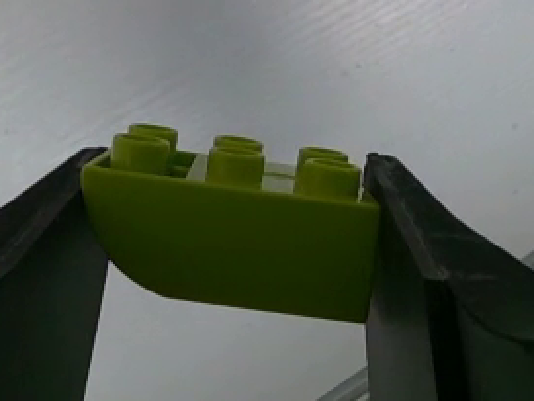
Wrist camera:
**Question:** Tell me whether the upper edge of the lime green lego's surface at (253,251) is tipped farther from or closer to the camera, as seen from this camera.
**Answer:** Closer to the camera

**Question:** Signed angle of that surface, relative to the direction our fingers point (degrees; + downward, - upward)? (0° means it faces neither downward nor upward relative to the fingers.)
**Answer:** -28

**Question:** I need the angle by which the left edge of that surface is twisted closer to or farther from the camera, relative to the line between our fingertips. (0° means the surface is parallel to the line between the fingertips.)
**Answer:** Farther from the camera by 5°

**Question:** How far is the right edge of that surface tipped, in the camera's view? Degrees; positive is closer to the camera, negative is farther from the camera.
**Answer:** 7

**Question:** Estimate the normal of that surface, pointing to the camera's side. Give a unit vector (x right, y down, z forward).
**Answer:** x=-0.08, y=0.51, z=-0.86

